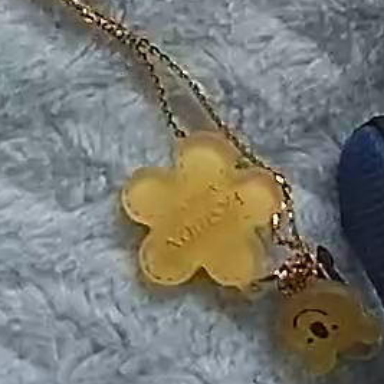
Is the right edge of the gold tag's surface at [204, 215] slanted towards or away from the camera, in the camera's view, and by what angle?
Away by 7°
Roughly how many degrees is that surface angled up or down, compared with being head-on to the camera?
Up by 4°
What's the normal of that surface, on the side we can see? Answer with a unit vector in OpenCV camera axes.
(0.11, -0.10, -0.99)
